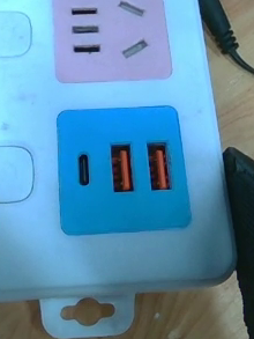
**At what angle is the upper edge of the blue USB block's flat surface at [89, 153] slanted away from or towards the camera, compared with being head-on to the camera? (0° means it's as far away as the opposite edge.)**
14 degrees away

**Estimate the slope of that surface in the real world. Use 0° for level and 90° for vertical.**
1 degree

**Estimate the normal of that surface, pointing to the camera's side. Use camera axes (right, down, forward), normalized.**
[0.10, -0.21, -0.97]

